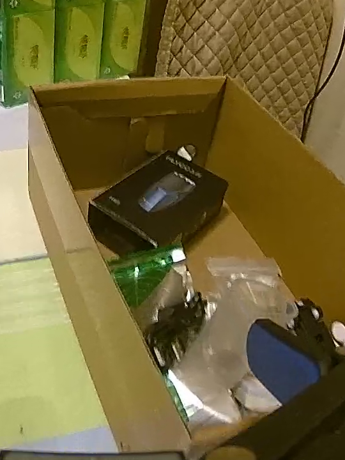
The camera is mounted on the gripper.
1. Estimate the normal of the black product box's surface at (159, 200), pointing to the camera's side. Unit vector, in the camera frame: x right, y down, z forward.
(0.22, -0.70, -0.67)
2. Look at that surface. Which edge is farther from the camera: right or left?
Right.
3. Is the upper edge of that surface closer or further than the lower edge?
Further.
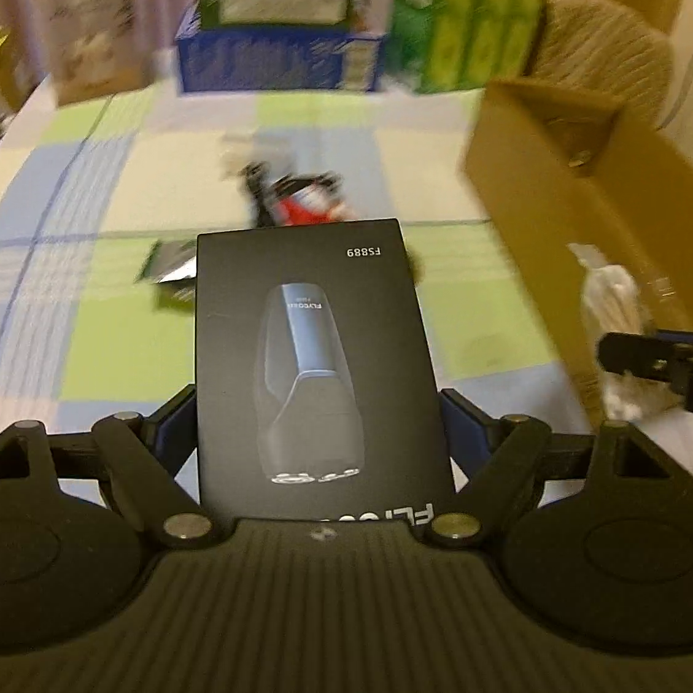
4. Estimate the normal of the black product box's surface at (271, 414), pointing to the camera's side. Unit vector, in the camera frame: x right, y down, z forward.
(0.04, -0.35, -0.94)
